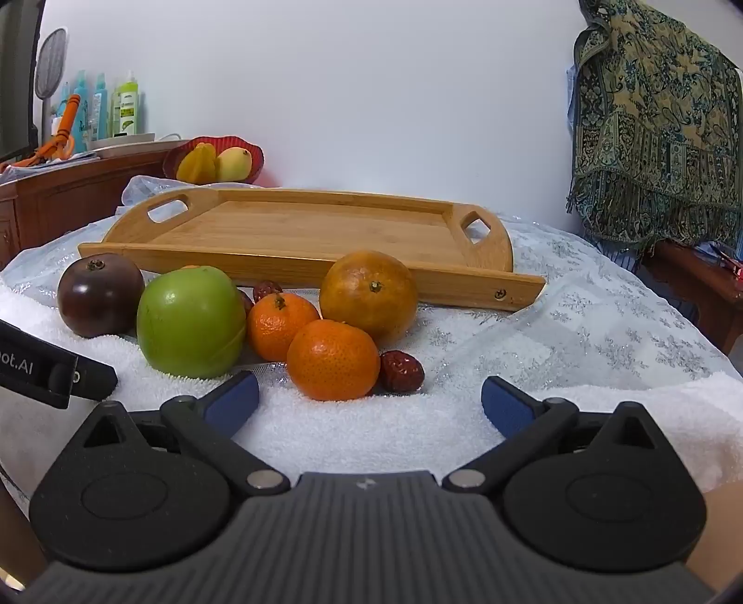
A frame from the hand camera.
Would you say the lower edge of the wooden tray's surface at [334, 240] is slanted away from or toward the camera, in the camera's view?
toward
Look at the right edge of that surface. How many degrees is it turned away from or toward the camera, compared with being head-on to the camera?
4 degrees away
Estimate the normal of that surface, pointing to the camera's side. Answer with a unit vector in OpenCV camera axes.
x=0.06, y=-0.89, z=-0.44
